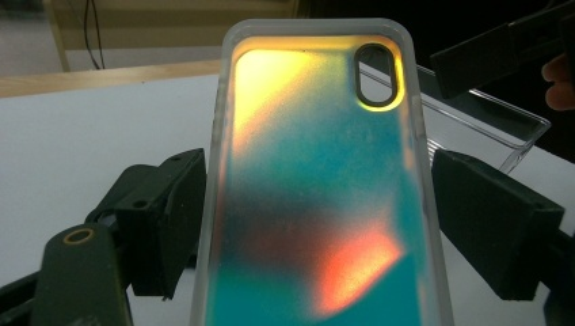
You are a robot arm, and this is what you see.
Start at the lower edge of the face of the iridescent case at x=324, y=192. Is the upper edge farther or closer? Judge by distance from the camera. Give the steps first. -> Normal (right, down, forward): (-0.04, -0.29, -0.96)
Result: farther
